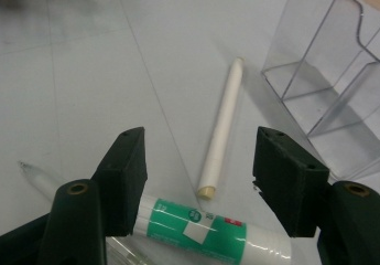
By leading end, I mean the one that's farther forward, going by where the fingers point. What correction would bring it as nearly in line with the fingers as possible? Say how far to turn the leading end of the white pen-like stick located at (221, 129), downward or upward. Turn it 40 degrees downward
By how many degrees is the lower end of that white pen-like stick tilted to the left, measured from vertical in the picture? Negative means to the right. 15
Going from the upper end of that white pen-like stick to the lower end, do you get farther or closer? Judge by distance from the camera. Closer
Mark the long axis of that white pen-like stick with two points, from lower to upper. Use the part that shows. (203, 199) and (240, 57)
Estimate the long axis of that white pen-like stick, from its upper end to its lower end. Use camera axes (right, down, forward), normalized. x=-0.28, y=0.80, z=-0.53
